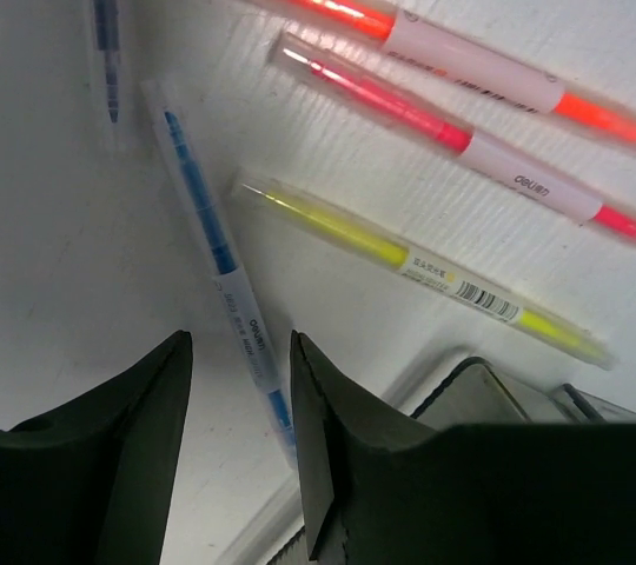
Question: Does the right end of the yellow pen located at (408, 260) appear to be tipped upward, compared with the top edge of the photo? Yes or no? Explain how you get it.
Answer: Ends: right (616, 360); left (237, 179)
Result: No

